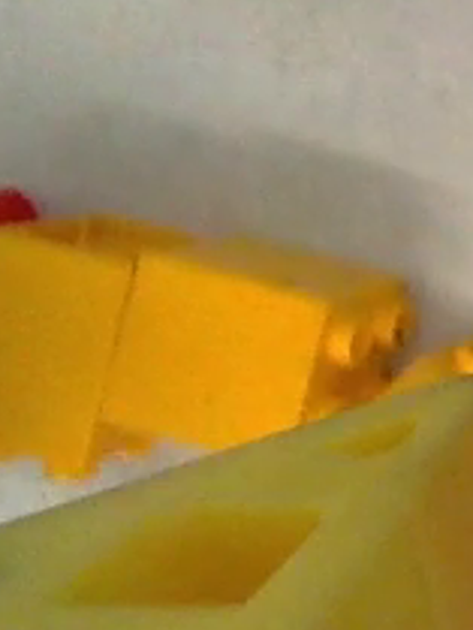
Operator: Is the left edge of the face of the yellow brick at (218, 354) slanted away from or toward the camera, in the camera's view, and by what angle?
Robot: 33 deg away from the camera
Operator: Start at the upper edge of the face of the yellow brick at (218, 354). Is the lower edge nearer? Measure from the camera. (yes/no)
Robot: No
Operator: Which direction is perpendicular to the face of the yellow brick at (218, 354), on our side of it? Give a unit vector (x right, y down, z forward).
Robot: (-0.53, 0.12, -0.84)
